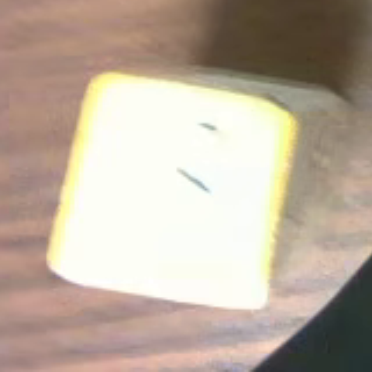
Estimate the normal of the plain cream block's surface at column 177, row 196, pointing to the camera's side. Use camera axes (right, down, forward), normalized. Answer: x=-0.42, y=0.15, z=-0.90
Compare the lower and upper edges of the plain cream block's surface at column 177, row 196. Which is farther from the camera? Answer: the lower edge
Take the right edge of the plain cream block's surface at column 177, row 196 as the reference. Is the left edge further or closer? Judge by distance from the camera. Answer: further
